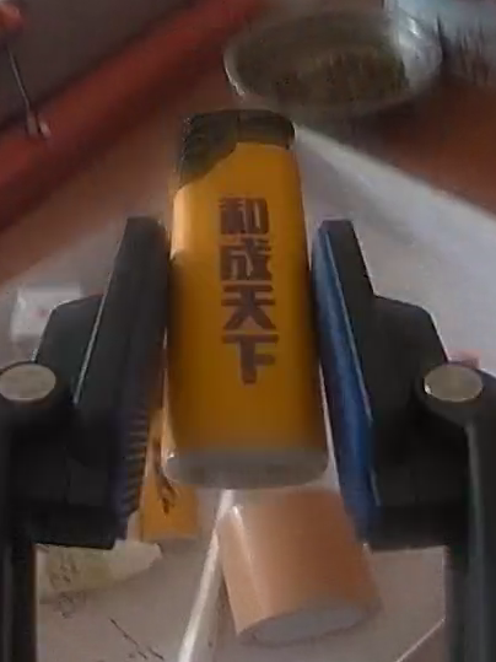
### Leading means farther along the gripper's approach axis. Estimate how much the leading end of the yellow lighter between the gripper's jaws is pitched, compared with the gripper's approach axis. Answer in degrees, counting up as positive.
29

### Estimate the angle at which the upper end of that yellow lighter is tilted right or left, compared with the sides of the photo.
2 degrees left

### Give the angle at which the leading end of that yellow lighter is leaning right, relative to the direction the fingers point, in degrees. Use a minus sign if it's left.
-2

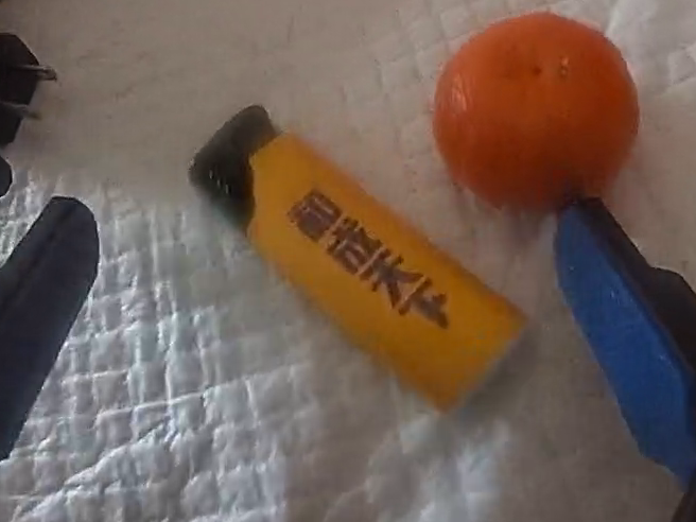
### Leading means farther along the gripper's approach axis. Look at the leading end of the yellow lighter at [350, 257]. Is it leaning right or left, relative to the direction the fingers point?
left

